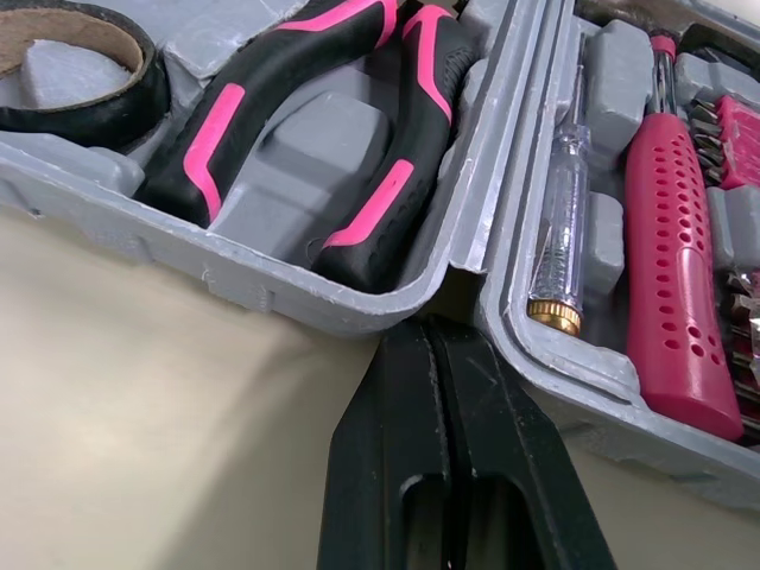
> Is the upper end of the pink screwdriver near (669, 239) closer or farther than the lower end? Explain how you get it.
Ends: upper (655, 36); lower (682, 436)
Axis, lower to upper (right, down, forward): (0.30, -0.77, 0.56)
Result: Farther.
